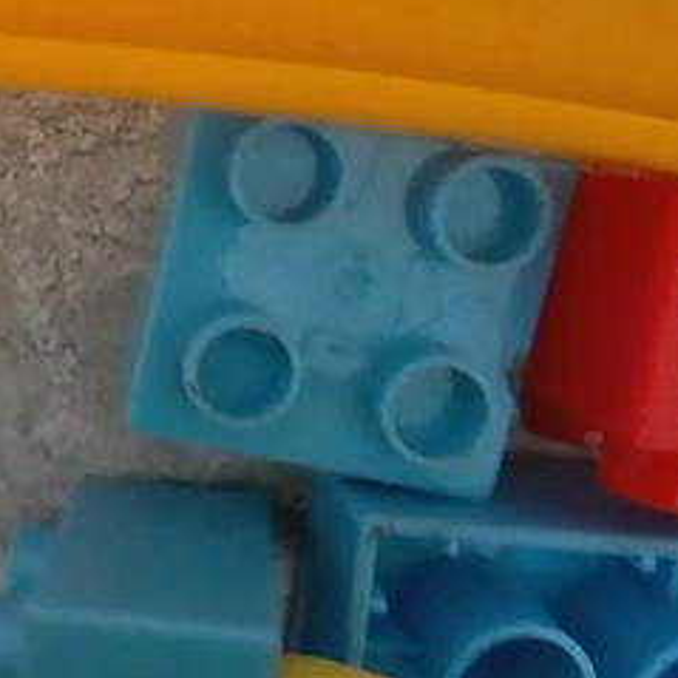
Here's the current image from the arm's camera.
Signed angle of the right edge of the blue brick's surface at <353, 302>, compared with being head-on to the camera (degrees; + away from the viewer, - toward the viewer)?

9

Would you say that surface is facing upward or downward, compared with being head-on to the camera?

Down.

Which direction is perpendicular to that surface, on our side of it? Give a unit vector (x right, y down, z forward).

(0.15, 0.27, -0.95)

